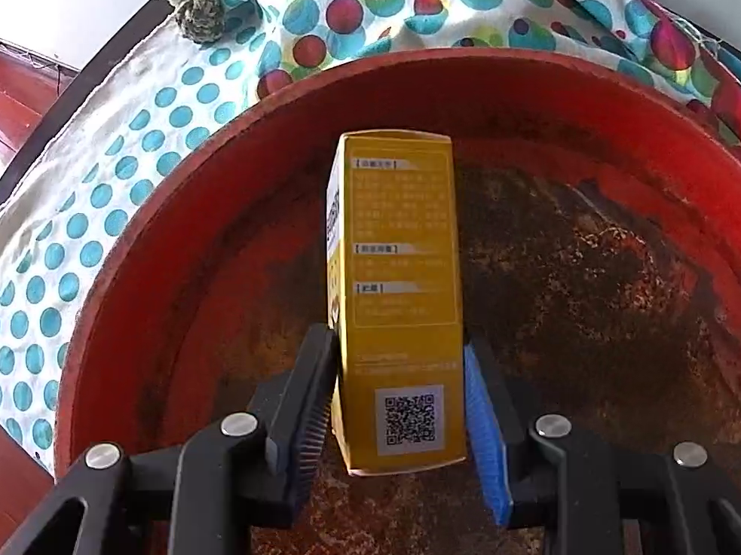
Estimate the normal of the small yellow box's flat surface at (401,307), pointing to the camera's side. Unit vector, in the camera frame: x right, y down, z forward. [0.11, -0.14, -0.98]
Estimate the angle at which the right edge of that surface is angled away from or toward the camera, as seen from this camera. 10 deg away
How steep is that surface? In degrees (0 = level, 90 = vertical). 11 deg
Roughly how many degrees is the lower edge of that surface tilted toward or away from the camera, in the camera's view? 5 deg toward
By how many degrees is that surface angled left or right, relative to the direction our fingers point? 10 deg right
